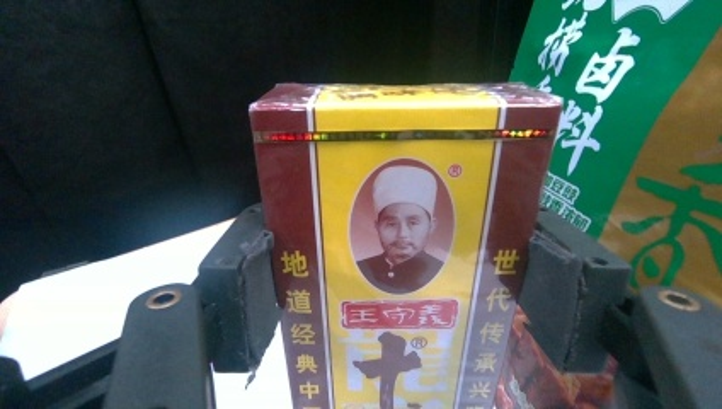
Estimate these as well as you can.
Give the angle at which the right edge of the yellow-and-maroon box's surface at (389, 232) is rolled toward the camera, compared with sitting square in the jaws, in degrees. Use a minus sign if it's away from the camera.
1

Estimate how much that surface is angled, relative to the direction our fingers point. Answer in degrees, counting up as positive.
-5

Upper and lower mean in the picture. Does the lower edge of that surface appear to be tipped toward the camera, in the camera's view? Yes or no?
no

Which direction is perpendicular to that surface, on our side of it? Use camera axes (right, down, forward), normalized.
(-0.01, 0.39, -0.92)

